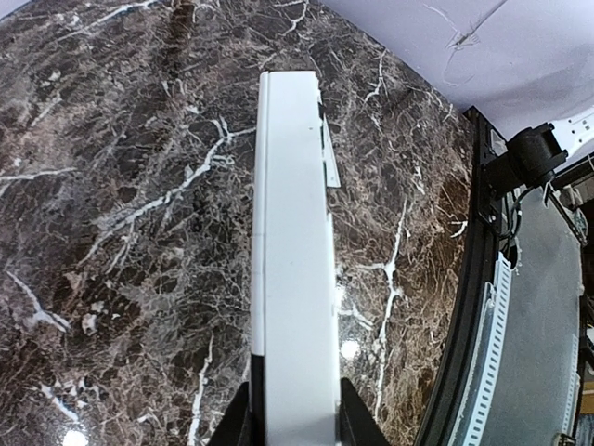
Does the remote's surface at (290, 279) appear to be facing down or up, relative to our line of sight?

Up

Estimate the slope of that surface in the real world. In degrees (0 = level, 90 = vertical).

21 degrees

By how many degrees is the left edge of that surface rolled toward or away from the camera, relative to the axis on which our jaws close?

Toward by 3 degrees

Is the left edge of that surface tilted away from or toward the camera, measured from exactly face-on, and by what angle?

Toward by 2 degrees

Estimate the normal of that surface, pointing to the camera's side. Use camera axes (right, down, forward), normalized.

[0.05, -0.38, -0.92]

